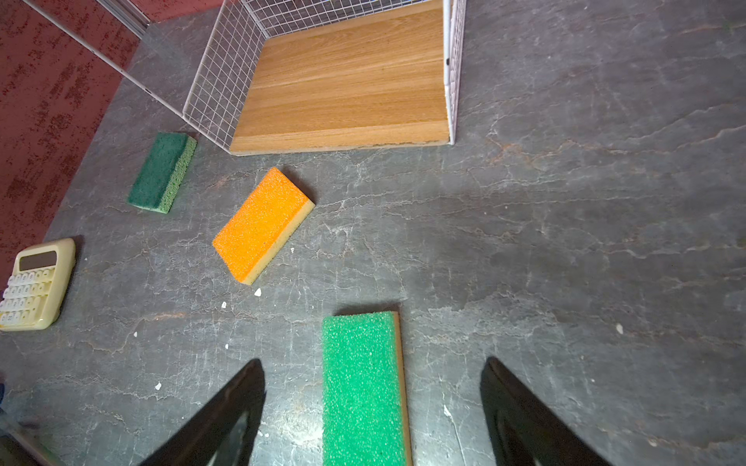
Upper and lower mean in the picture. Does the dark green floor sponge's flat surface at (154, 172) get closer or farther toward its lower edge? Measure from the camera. Closer.
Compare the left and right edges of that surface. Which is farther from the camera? The left edge.
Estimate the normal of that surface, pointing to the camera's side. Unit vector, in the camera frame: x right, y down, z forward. [-0.30, -0.28, -0.91]
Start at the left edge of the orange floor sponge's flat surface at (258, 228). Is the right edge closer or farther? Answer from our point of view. Closer.
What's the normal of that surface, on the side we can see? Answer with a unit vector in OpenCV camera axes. [-0.29, -0.27, -0.92]
